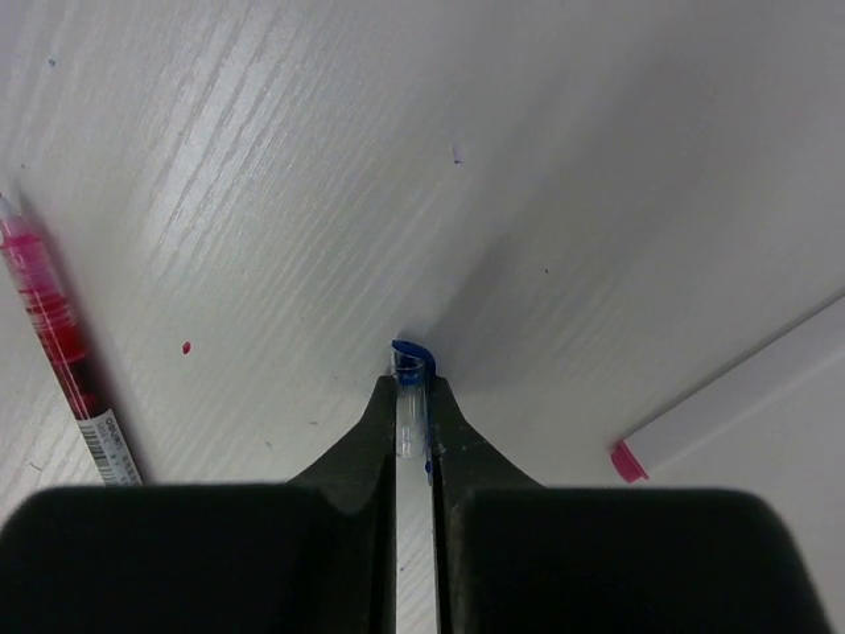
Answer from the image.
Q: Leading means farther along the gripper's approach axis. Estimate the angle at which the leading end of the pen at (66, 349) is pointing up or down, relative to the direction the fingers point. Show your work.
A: Ends: upper (4, 194); lower (123, 491)
Axis, lower to upper (right, down, forward): [-0.14, -0.93, -0.33]
Fingers: [-0.01, -0.76, 0.65]
Result: 60 deg up
